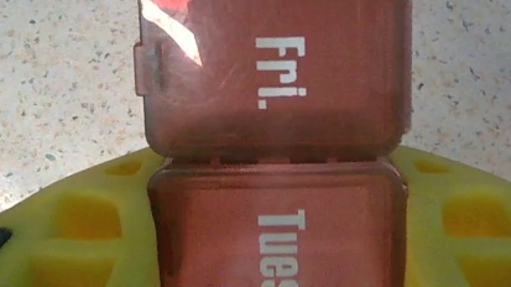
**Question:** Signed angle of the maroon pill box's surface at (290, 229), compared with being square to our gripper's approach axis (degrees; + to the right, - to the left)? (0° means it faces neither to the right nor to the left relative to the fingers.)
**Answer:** -3

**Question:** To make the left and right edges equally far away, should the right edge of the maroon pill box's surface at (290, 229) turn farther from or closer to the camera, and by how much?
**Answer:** Turn it farther from the camera by 2 degrees.

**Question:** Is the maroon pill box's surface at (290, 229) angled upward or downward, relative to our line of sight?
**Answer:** Down.

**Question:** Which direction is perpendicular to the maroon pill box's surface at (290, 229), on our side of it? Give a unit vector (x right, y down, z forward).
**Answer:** (-0.10, 0.37, -0.92)

